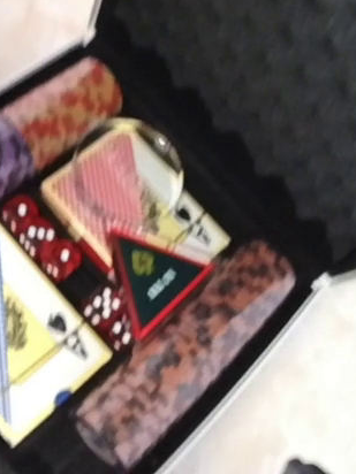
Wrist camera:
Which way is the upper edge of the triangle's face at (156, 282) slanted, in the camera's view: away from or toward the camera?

away from the camera

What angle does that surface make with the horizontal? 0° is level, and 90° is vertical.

2 deg

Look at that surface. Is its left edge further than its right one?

no

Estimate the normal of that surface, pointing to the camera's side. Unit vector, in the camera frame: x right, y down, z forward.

(0.39, -0.33, -0.86)

